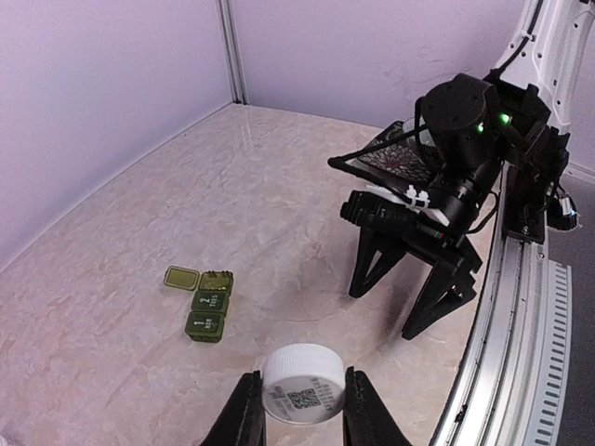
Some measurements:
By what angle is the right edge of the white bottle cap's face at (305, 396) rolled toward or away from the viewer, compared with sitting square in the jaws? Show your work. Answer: Normal (right, down, forward): x=-0.04, y=0.32, z=-0.95
Line between the fingertips: x=1.00, y=-0.02, z=-0.01
Result: Toward by 2 degrees
